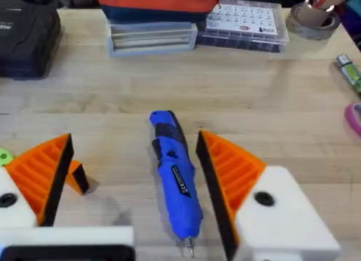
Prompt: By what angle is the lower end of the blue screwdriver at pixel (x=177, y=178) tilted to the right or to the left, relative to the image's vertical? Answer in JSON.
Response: {"direction": "right", "degrees": 11}

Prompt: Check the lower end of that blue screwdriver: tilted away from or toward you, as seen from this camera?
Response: toward

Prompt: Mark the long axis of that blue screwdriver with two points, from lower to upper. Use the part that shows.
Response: (x=193, y=257) and (x=163, y=109)

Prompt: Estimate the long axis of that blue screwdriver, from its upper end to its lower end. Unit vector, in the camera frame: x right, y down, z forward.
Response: x=0.19, y=0.84, z=-0.51

